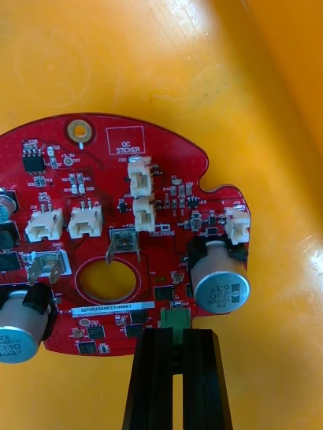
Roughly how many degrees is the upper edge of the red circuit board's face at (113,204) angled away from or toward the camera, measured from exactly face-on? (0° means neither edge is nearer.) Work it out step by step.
Normal (right, down, forward): (0.02, 0.43, -0.90)
Result: 24° toward the camera.

